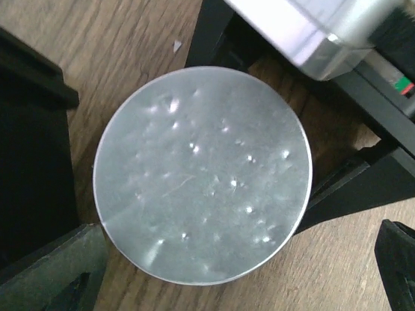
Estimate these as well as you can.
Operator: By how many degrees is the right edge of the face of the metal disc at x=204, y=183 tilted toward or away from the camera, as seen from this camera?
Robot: 5° toward
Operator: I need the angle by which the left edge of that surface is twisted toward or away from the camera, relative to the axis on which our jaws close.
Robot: 2° toward
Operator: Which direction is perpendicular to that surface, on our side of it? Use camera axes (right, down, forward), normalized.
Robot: (-0.08, -0.22, -0.97)
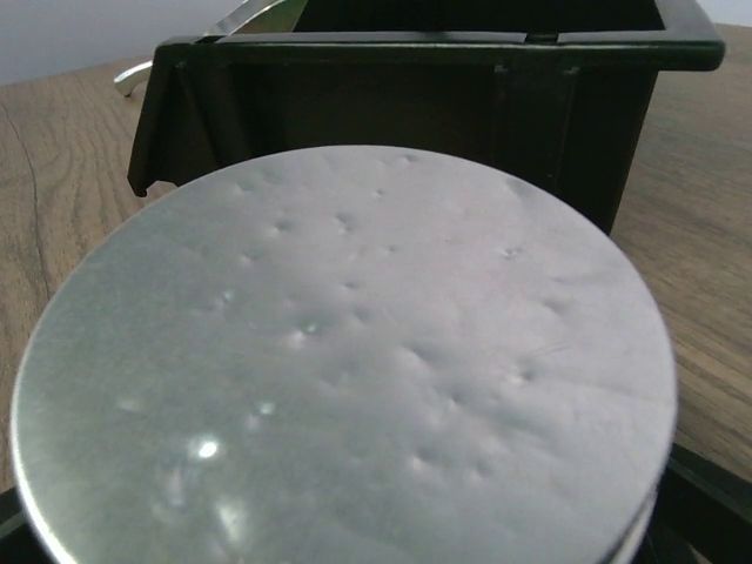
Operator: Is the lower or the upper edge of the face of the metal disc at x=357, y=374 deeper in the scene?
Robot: Upper
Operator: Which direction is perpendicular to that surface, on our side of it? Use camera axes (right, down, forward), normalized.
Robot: (-0.02, -0.72, -0.69)
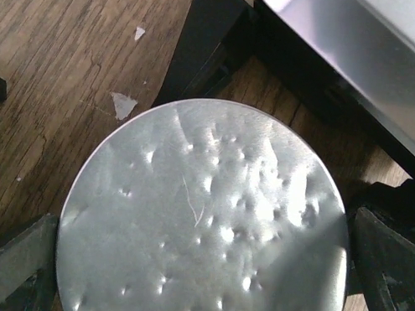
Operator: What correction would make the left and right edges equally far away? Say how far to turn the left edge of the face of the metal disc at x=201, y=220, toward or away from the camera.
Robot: Turn it 6° away from the camera
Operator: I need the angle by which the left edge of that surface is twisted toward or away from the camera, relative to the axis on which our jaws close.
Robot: 7° toward
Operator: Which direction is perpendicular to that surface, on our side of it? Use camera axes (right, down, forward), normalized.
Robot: (0.12, -0.25, -0.96)
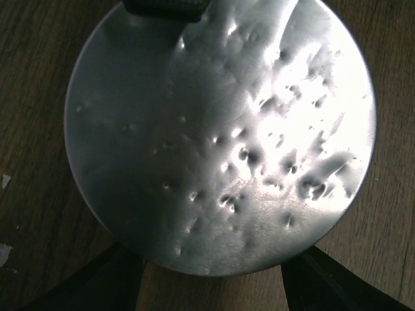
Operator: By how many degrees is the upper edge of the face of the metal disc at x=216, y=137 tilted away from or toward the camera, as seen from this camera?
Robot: 0°
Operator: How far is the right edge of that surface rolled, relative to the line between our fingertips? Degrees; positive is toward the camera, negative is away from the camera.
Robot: -1
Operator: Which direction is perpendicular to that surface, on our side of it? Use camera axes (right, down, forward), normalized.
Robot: (0.00, 0.08, -1.00)
